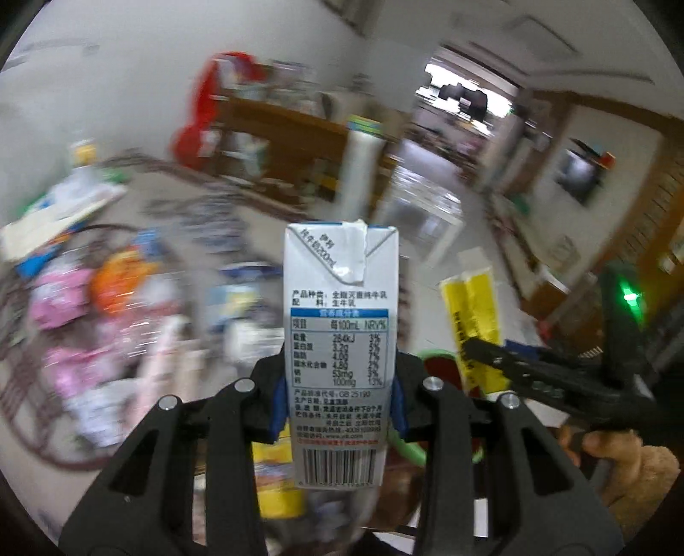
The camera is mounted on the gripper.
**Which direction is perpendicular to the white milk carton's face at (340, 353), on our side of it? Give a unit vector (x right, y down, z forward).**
(0.03, 0.04, -1.00)

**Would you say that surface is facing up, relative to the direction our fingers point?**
Yes

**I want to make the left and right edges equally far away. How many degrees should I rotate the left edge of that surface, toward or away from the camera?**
Turn it away from the camera by 1 degree

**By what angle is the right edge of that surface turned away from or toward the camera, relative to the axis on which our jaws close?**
0 degrees

